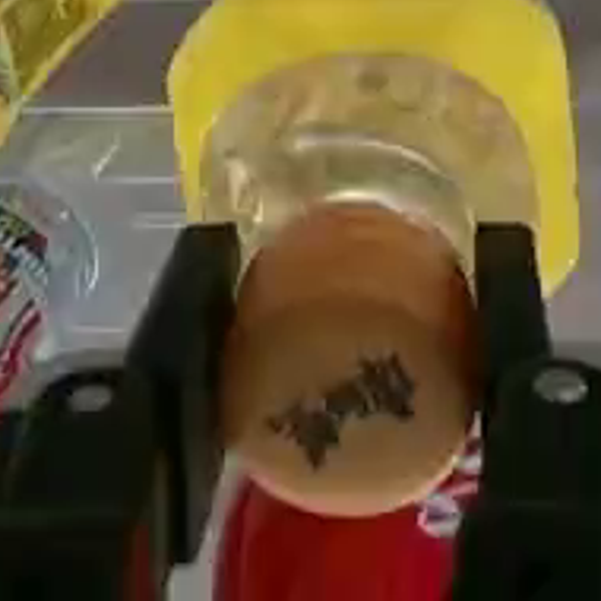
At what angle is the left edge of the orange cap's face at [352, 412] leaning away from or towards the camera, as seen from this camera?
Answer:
0 degrees.
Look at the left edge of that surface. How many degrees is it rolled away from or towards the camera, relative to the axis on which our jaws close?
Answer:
4 degrees towards.
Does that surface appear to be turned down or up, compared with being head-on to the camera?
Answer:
Down.
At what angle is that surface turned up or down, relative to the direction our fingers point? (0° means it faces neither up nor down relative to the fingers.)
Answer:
1 degree down.
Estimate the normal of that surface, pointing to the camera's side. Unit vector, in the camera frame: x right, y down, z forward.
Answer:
x=-0.04, y=0.47, z=-0.88
